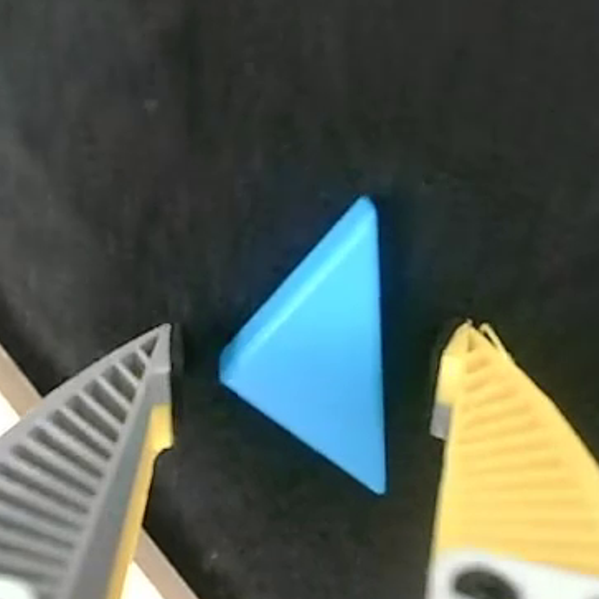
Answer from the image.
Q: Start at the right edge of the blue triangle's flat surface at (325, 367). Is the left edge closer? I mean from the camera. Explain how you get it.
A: Normal (right, down, forward): [0.09, 0.39, -0.91]
Result: Yes.
